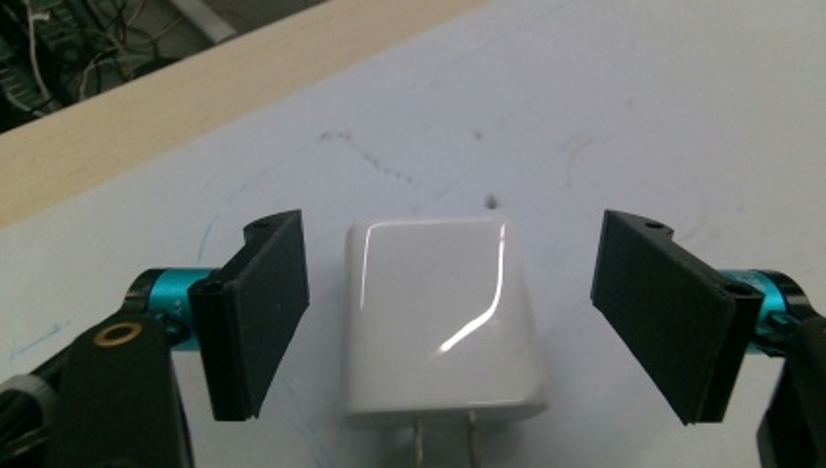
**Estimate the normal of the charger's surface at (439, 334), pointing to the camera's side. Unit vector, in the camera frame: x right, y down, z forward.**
x=0.02, y=-0.50, z=-0.87

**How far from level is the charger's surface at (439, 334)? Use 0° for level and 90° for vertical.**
1°.

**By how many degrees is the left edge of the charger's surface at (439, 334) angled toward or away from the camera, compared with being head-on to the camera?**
4° toward the camera.

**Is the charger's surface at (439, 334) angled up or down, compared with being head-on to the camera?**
Up.

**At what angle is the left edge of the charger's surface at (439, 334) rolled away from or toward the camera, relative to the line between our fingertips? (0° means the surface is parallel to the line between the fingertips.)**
1° toward the camera.

